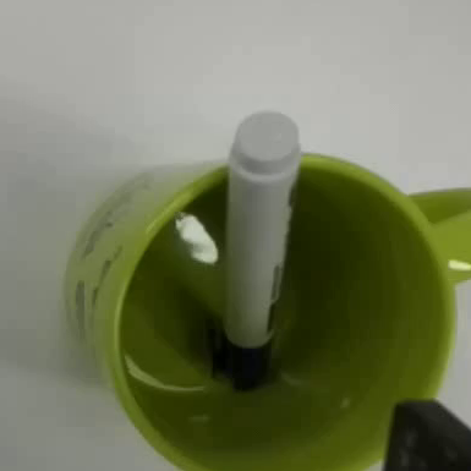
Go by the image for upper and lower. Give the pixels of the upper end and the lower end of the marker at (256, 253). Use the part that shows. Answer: (268, 111) and (244, 389)
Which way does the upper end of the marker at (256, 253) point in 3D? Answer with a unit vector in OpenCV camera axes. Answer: x=0.01, y=-0.51, z=-0.86
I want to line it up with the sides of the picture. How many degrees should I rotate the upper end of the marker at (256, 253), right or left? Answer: turn it 5° left
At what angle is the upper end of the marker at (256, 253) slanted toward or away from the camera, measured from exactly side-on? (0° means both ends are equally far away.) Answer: 63° toward the camera
